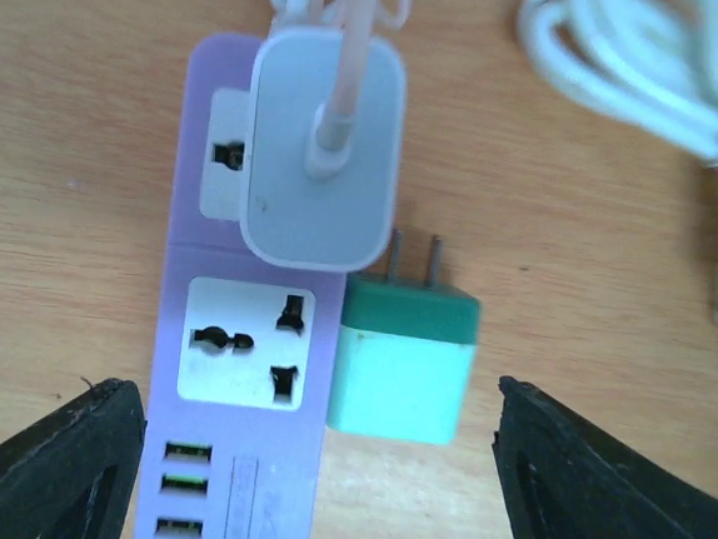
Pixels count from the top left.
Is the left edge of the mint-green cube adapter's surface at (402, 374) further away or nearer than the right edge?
nearer
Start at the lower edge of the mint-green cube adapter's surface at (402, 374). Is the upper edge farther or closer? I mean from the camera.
closer
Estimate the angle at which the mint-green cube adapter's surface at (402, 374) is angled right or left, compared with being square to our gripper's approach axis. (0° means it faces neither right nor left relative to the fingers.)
6° right
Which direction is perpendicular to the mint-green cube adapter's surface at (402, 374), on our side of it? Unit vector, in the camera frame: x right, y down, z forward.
[0.17, 0.17, -0.97]
